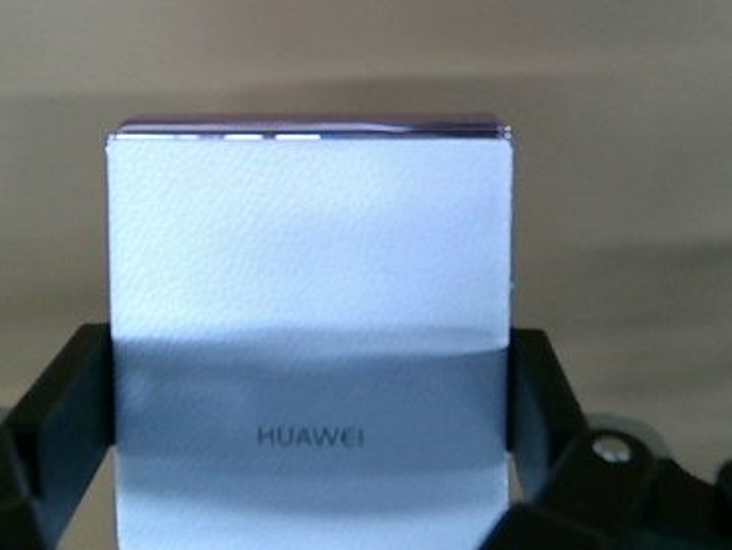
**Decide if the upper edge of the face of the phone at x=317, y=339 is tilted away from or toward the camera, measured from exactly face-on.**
toward the camera

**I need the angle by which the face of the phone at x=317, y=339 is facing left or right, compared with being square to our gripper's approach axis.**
2 deg left

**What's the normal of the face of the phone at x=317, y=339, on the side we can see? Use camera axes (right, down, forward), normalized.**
[-0.03, 0.31, -0.95]

